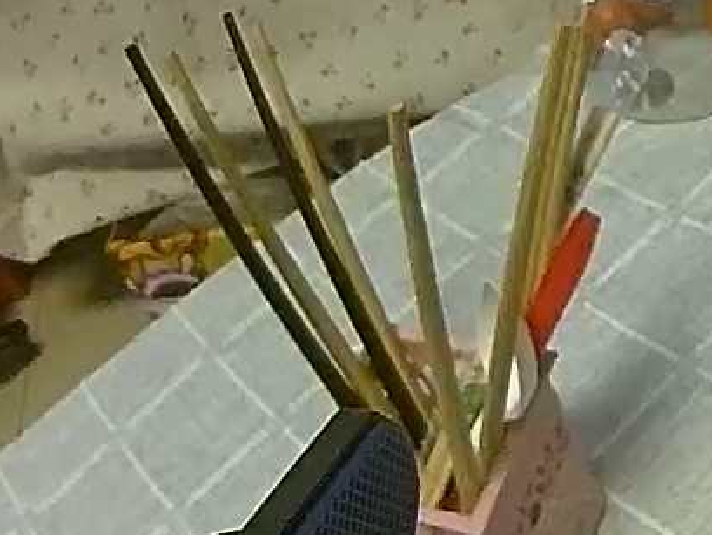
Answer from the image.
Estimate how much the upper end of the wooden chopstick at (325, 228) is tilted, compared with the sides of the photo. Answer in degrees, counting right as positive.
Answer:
-23
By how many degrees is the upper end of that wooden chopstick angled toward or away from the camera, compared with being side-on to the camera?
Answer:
6 degrees toward the camera
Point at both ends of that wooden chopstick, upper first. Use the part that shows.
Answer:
(240, 6) and (427, 444)
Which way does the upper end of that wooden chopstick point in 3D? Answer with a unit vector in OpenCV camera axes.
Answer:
[-0.41, -0.90, -0.13]
